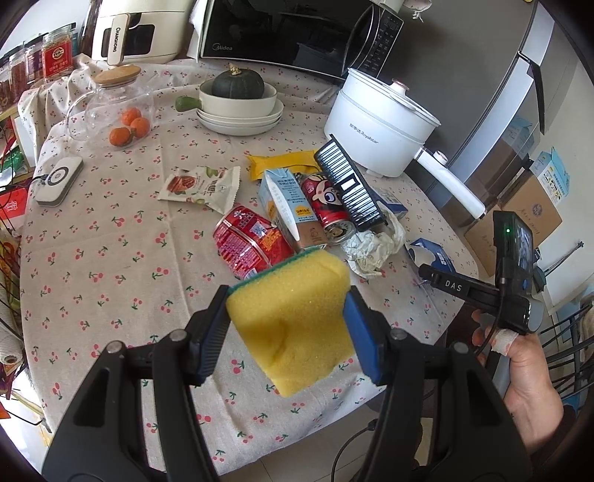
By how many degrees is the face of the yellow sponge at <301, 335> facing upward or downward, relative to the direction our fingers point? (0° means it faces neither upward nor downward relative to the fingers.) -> 0 degrees.
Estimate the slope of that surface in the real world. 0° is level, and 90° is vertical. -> 50 degrees.
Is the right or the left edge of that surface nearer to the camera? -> The left edge.
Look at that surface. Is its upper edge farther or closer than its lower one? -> Closer.
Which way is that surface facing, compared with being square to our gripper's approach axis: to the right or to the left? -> To the right.
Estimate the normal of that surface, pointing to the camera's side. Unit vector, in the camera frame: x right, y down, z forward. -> [0.35, 0.28, -0.89]
